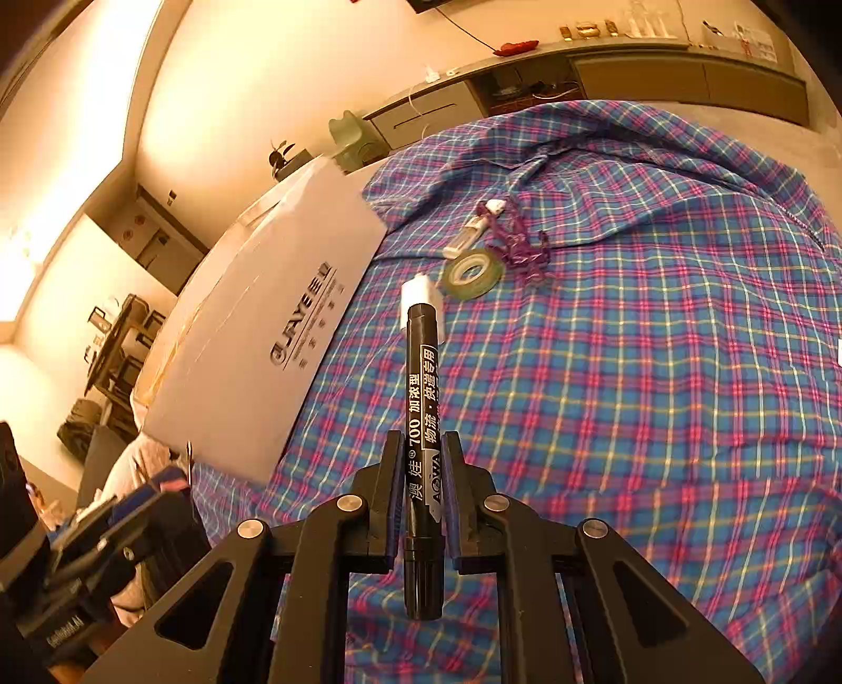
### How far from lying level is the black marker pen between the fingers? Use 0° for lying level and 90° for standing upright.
6°.

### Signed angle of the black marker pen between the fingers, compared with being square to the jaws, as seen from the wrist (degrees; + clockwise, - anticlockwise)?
0

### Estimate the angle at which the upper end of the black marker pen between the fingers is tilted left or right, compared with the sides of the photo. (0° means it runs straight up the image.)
0°.

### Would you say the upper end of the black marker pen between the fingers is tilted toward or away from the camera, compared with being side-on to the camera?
Away.

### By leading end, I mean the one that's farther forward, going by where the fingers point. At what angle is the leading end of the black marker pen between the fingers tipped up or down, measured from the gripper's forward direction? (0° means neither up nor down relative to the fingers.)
Up by 46°.

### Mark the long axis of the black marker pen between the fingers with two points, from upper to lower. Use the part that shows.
x=422, y=303 and x=423, y=619

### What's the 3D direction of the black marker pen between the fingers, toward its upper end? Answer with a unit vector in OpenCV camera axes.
[0.00, -0.85, 0.53]

